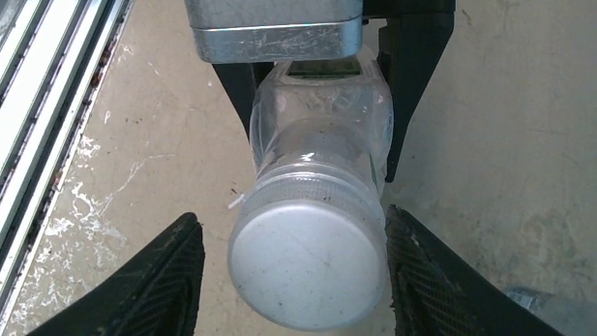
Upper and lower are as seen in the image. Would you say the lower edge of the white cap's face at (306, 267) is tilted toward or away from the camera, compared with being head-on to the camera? Away from the camera.
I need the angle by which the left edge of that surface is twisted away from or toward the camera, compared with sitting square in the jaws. Away from the camera by 6°.
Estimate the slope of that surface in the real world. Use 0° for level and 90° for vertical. 37°.
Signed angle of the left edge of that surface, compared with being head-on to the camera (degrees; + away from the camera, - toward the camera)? 7
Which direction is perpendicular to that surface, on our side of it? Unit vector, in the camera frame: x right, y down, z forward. x=-0.10, y=0.42, z=-0.90
